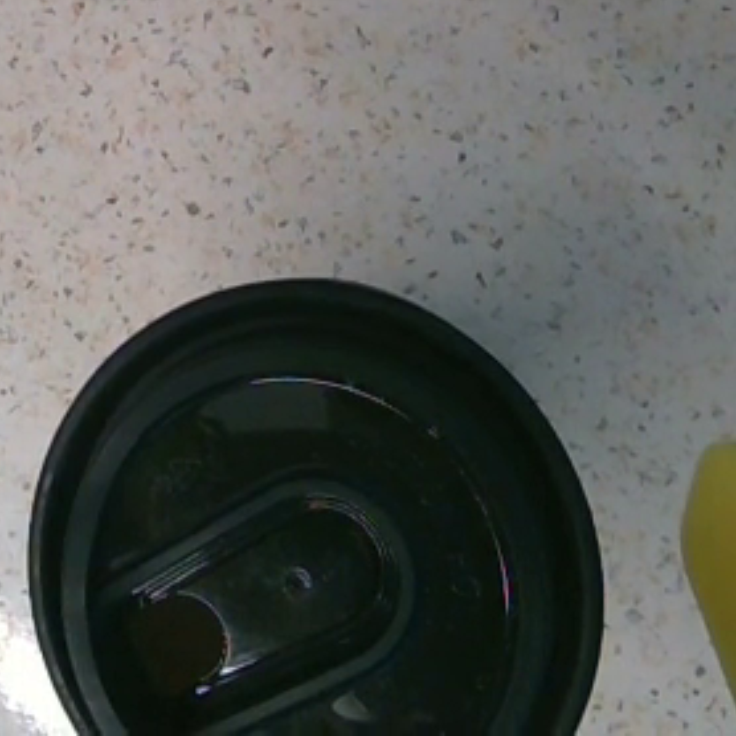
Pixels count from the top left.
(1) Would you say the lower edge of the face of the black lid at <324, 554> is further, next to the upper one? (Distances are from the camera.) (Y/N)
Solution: Y
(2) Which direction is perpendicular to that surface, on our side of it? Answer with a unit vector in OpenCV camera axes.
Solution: x=0.02, y=0.08, z=-1.00
